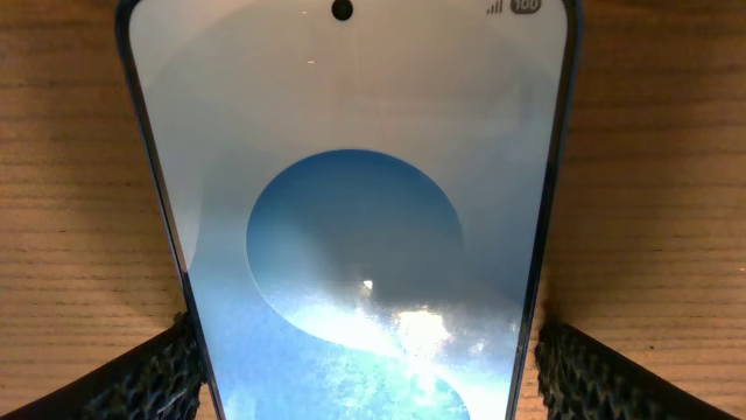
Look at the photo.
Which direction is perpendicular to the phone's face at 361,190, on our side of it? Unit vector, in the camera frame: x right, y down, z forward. (-0.01, 0.42, -0.91)
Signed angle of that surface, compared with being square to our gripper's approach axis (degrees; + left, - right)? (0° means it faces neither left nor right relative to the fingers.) 0
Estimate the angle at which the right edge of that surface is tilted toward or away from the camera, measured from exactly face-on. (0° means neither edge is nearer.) 2° toward.
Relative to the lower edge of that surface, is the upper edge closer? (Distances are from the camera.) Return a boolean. True
